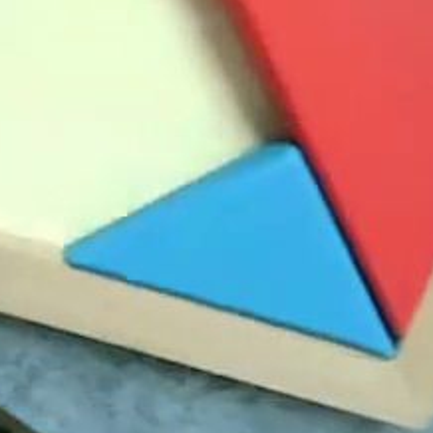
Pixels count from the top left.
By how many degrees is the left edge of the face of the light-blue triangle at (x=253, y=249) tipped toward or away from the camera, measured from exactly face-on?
toward by 15 deg
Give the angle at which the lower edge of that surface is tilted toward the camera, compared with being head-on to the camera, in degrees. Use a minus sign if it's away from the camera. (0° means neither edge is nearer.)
-23
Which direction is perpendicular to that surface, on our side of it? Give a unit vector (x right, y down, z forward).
x=0.20, y=0.34, z=-0.92
